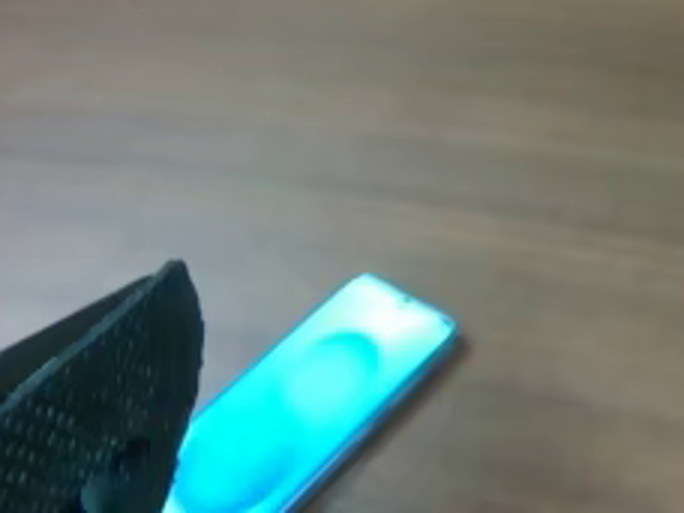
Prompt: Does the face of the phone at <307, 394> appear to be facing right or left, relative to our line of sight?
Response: Left.

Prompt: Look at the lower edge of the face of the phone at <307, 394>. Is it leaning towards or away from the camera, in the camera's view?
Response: Towards.

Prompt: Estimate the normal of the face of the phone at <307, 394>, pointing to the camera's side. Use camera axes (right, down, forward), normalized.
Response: (-0.26, -0.71, -0.65)

